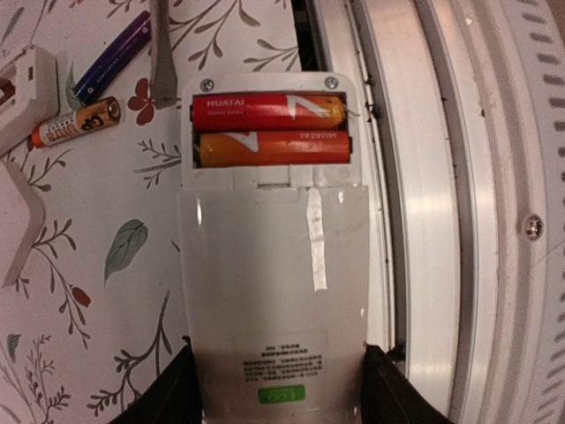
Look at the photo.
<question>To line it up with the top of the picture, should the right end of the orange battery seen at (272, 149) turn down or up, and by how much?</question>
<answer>Turn it 2 deg down</answer>
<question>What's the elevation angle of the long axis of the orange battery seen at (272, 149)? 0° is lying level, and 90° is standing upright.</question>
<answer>7 deg</answer>
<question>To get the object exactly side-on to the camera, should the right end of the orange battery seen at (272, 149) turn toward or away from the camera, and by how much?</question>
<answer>Turn it 3 deg toward the camera</answer>
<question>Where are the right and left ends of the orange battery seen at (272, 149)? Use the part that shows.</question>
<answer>(350, 147) and (195, 153)</answer>
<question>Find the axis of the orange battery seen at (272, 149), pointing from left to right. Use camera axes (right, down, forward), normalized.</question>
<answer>(1.00, -0.05, 0.07)</answer>
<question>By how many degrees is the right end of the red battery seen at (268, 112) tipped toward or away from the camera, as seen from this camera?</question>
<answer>3 deg away</answer>
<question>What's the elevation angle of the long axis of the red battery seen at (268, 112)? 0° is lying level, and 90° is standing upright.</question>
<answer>8 deg</answer>
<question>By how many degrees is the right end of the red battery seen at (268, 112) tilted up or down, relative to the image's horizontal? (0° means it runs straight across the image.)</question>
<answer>0 deg</answer>
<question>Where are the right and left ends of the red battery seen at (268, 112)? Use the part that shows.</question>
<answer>(345, 115) and (191, 114)</answer>
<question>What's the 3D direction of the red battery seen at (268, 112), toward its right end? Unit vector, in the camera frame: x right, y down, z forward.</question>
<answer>(1.00, -0.01, 0.09)</answer>
